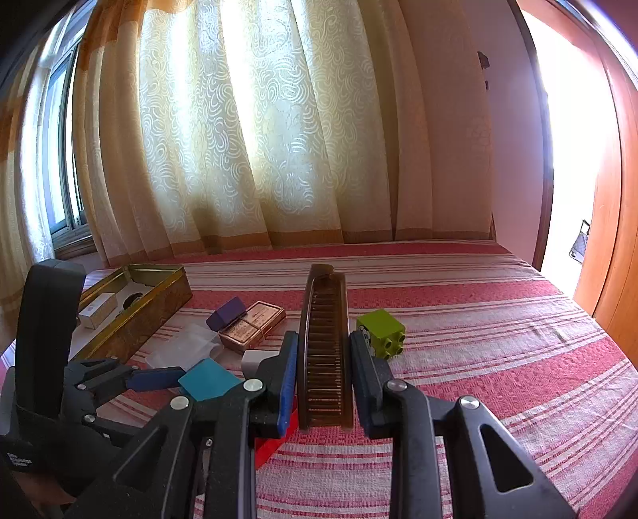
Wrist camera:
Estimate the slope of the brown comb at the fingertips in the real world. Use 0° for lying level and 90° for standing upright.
21 degrees
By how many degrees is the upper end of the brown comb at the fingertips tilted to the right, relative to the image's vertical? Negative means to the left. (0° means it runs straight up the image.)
0
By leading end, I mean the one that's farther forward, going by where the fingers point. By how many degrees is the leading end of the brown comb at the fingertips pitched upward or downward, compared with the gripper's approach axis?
32 degrees up
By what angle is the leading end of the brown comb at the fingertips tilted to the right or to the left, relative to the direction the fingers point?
1 degree right
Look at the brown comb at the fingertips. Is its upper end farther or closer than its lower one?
farther
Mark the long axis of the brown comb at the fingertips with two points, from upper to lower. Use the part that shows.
x=325, y=264 and x=324, y=429
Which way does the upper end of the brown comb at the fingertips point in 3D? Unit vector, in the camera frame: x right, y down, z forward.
(0.02, -0.69, 0.72)
